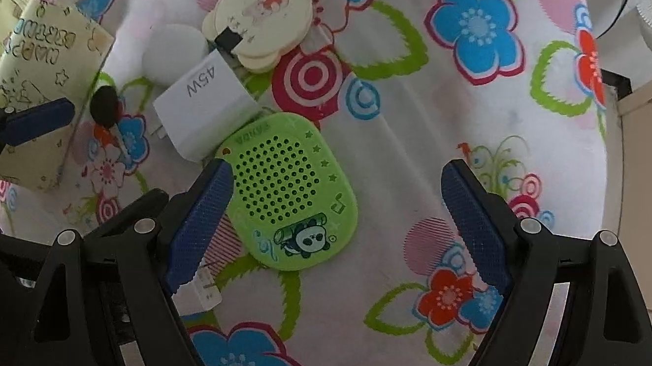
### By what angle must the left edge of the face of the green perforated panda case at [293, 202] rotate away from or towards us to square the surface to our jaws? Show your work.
Normal (right, down, forward): [-0.10, -0.04, -0.99]
Line between the fingertips: [1.00, 0.01, -0.03]
Result: turn it 4 degrees towards us

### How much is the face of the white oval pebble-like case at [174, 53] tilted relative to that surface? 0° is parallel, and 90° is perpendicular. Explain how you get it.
Normal (right, down, forward): [-0.06, 0.02, -1.00]
Other normal: [-0.10, -0.04, -0.99]
Result: 4 degrees

